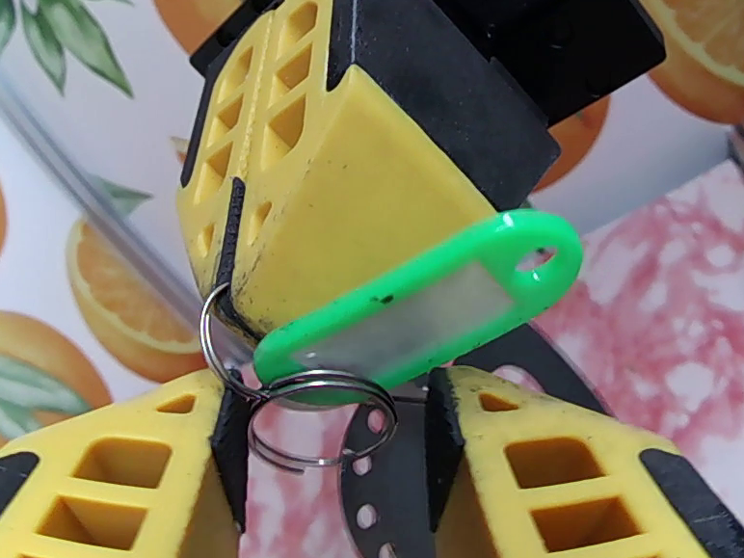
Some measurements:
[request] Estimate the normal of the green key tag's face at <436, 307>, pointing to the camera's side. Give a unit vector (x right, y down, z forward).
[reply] [0.12, 0.71, -0.69]
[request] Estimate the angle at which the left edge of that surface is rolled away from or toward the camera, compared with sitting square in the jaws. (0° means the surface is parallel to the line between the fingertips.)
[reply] toward the camera by 2 degrees
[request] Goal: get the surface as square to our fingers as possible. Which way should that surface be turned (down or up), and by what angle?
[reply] 0 degrees
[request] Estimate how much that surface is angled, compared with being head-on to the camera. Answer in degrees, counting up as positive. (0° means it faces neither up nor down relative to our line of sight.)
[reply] -49
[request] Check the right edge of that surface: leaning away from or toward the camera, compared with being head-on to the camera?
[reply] away from the camera
